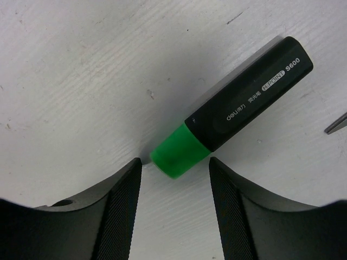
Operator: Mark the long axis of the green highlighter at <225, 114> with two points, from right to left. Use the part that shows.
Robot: <301, 46> and <161, 171>
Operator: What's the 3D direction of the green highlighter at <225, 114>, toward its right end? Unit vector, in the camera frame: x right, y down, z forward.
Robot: (0.70, -0.66, -0.28)
